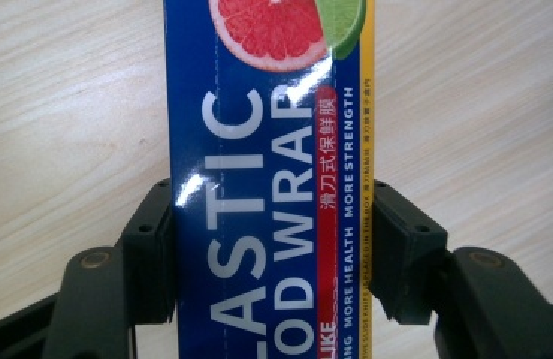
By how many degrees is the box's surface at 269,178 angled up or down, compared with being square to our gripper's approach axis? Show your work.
Normal (right, down, forward): x=0.12, y=0.06, z=-0.99
Fingers: x=-0.12, y=-0.30, z=0.95
Result: Up by 14 degrees
